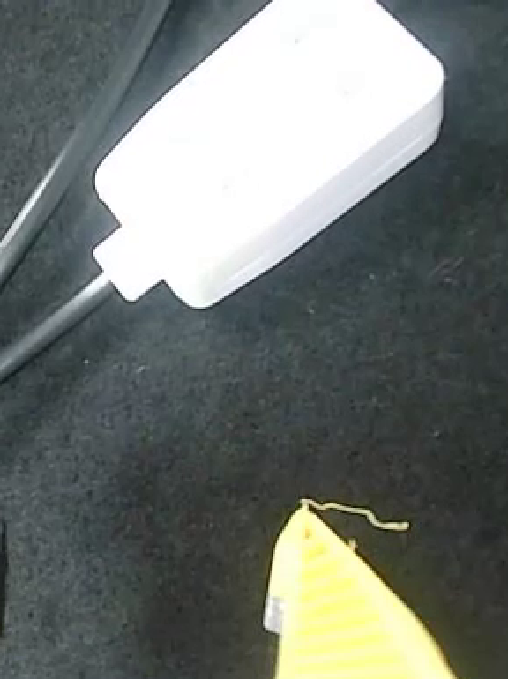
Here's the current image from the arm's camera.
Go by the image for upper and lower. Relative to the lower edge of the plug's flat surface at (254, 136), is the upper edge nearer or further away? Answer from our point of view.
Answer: Further away
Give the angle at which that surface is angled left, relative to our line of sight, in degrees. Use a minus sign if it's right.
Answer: 13
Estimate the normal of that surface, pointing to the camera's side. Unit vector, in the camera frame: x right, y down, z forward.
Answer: [-0.19, -0.21, -0.96]
